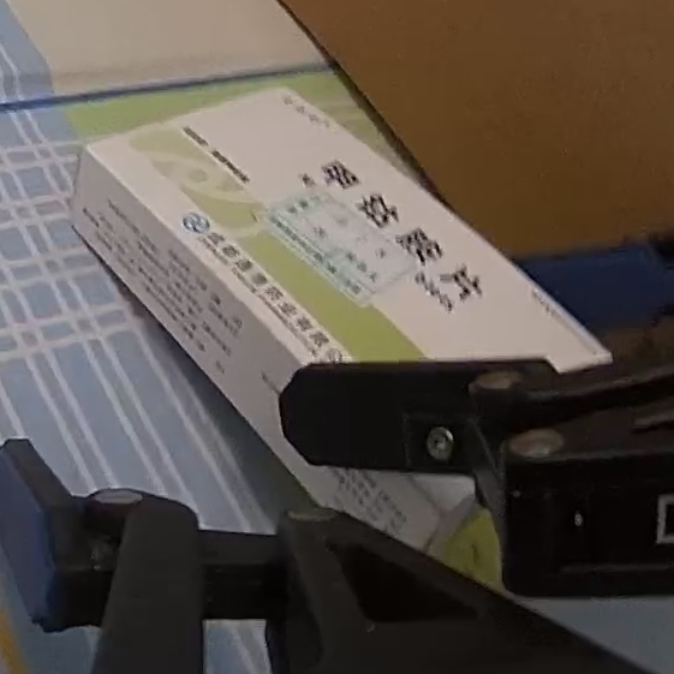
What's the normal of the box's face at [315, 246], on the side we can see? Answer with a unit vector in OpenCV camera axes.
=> x=0.30, y=-0.65, z=-0.70
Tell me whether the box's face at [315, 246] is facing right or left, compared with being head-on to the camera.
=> right
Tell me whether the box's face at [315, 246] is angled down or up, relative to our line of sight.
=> up
